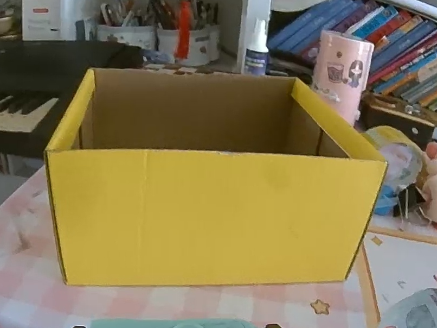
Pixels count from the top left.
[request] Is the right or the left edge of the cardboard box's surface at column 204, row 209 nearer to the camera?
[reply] left
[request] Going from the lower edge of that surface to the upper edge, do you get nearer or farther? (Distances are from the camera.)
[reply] nearer
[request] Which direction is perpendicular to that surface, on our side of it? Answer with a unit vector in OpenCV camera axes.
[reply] x=0.15, y=0.47, z=-0.87
